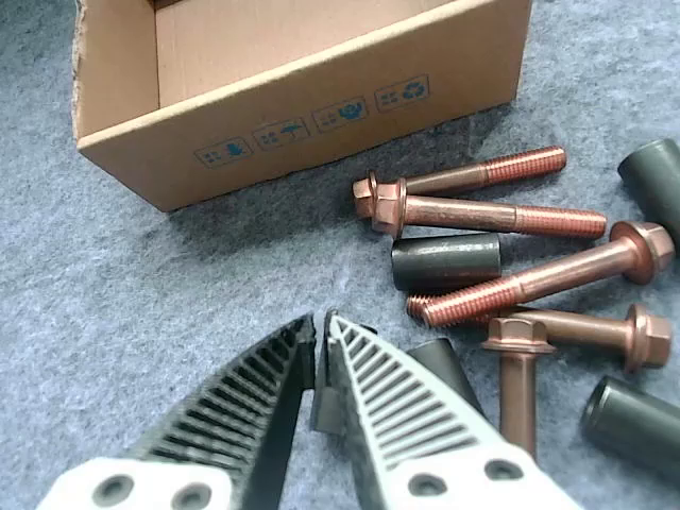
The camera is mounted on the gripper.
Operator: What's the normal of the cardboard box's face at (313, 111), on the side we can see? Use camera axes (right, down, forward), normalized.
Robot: x=0.20, y=0.89, z=-0.40
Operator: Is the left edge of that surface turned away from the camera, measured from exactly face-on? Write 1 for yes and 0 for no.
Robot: 0
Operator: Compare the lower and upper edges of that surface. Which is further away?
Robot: Lower.
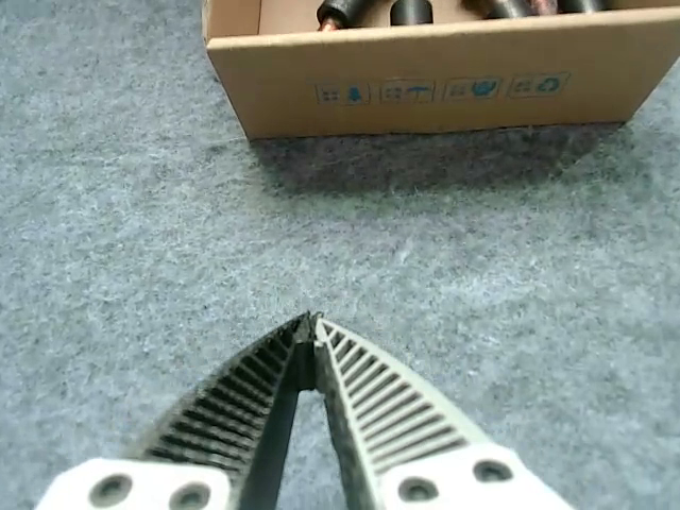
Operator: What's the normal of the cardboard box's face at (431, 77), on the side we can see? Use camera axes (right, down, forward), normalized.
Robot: x=-0.05, y=0.94, z=-0.34
